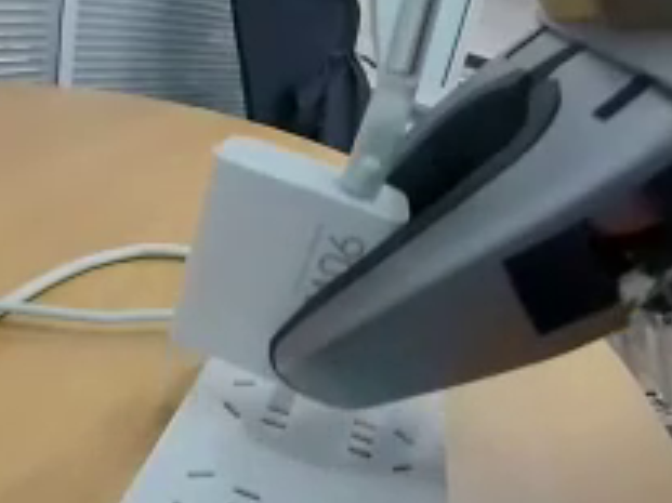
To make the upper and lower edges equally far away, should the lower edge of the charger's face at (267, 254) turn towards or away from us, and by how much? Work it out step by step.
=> Normal (right, down, forward): (-0.08, 0.29, -0.95)
Result: Turn it towards us by 17 deg.
